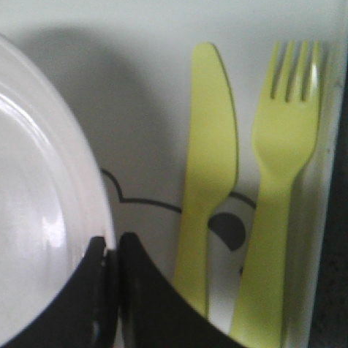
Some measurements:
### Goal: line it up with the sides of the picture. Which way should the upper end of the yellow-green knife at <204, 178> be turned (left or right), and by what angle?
turn it 8 degrees left

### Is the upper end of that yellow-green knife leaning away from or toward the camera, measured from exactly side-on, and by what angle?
5 degrees away from the camera

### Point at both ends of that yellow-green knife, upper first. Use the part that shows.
<224, 43> and <186, 312>

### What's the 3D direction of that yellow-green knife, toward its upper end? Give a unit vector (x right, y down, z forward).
(0.15, -0.99, 0.08)

